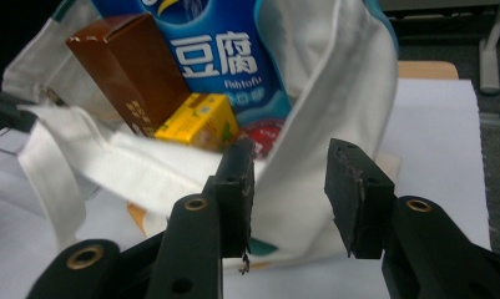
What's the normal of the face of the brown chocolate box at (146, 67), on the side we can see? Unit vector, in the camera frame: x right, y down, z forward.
(0.81, 0.12, -0.57)
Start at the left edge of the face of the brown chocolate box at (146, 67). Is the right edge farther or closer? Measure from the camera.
farther
